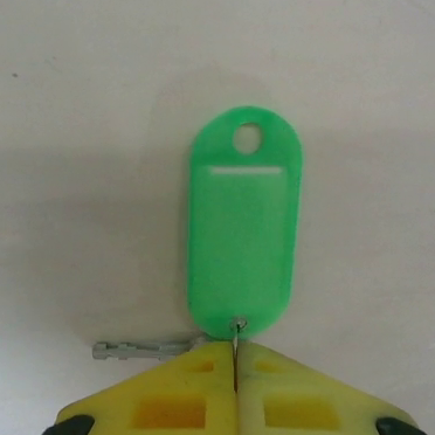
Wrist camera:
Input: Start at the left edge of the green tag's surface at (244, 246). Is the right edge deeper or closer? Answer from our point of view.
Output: Deeper.
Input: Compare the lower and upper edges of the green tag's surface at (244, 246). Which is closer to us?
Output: Upper.
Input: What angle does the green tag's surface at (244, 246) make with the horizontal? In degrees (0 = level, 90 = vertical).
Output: 3 deg.
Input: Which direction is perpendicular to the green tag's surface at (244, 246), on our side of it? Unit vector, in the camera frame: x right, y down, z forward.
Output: [0.12, 0.40, -0.91]
